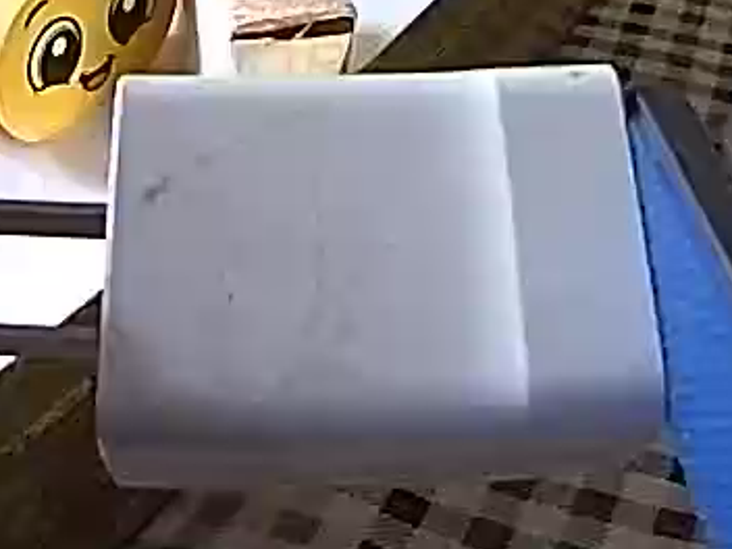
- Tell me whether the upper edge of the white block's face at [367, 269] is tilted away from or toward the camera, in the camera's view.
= away
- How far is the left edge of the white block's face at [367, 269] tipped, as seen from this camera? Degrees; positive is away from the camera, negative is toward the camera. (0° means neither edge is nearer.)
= -2
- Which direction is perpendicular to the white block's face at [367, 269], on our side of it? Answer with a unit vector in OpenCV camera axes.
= (0.03, -0.35, -0.94)
